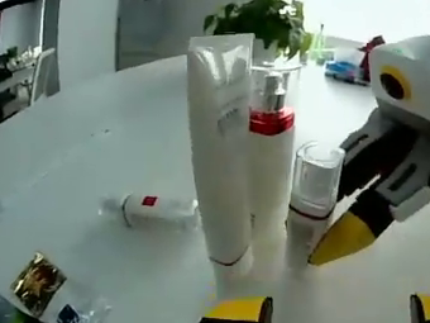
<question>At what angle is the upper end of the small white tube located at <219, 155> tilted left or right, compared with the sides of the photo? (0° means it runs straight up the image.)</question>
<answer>Left by 3 deg</answer>
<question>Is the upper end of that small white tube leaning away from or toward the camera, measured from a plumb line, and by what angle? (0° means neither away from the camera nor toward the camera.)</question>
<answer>Away from the camera by 2 deg</answer>
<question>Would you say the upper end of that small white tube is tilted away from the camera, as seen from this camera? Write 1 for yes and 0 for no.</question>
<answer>0</answer>
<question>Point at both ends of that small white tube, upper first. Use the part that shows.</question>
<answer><222, 34> and <233, 276></answer>
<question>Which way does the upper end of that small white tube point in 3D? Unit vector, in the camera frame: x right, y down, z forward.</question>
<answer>(-0.06, -0.88, -0.46)</answer>
